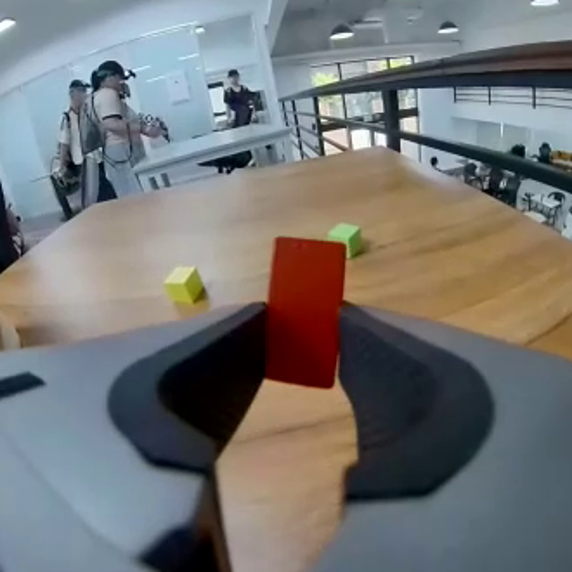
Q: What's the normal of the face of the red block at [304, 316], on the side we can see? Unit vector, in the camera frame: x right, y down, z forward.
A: [-0.14, 0.06, -0.99]
